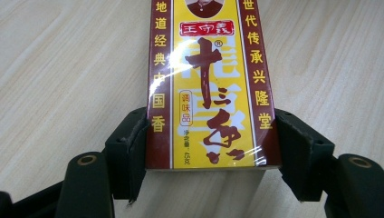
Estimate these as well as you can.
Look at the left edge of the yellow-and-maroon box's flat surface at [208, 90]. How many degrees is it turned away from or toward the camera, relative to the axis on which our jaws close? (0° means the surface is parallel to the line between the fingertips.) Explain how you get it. Normal (right, down, forward): (-0.02, -0.30, -0.96)
Line between the fingertips: (1.00, 0.00, 0.00)
Result: 1° away
